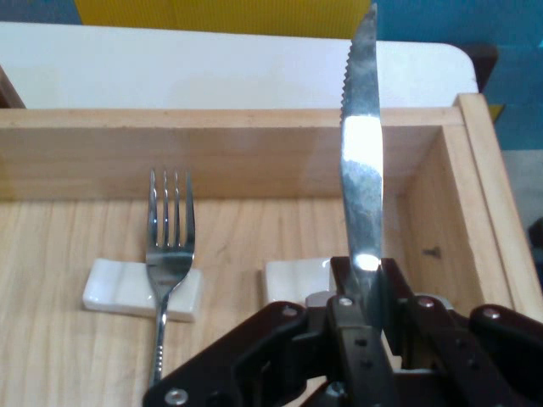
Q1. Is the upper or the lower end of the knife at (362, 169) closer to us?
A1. Lower

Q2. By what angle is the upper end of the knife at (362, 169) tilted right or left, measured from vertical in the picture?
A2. Left by 1 degree

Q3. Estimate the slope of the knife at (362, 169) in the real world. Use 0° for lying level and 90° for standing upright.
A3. 23 degrees

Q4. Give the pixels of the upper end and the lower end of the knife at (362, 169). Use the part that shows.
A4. (360, 5) and (364, 327)

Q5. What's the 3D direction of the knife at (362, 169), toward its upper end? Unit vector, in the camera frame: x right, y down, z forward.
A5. [0.02, -0.98, 0.21]

